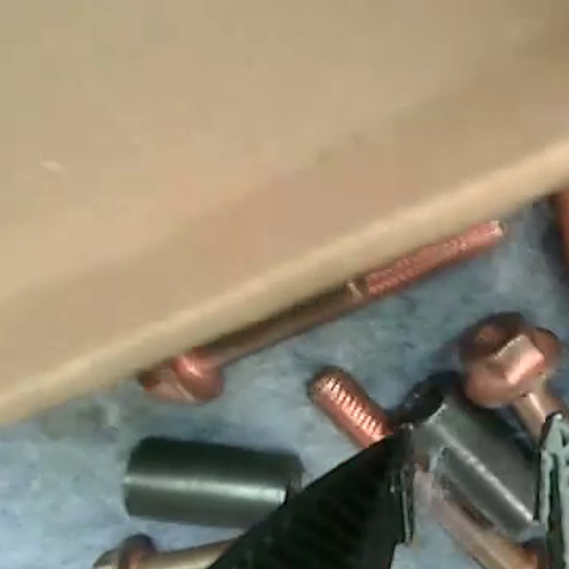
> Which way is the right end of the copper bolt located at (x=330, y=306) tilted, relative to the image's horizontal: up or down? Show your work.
Ends: right (x=503, y=224); left (x=145, y=393)
Result: up
